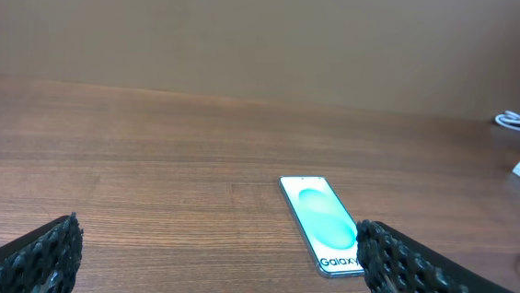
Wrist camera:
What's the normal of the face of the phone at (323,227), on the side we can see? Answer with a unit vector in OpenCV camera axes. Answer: x=0.20, y=-0.83, z=-0.53
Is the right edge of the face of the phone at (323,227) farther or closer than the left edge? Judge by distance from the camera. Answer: farther
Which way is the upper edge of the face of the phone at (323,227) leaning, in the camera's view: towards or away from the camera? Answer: away
